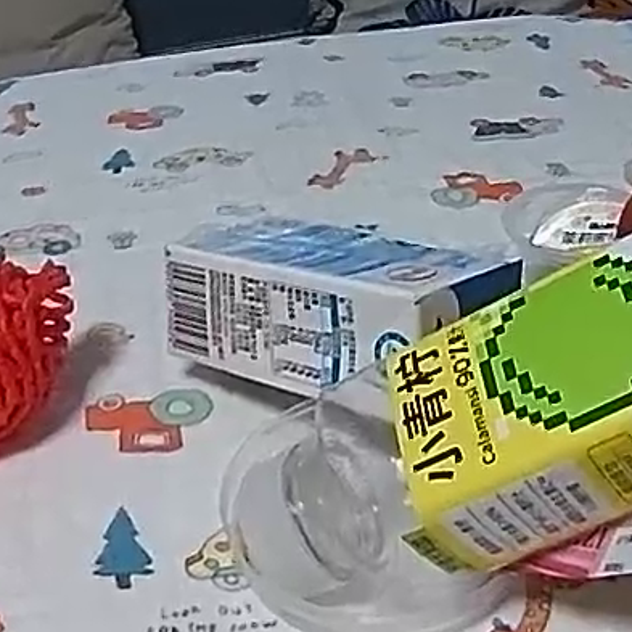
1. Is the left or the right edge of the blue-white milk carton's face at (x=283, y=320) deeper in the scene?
left
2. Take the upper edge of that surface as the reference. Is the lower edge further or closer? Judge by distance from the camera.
further
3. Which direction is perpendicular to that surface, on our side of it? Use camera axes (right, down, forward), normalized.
(-0.60, 0.27, -0.76)
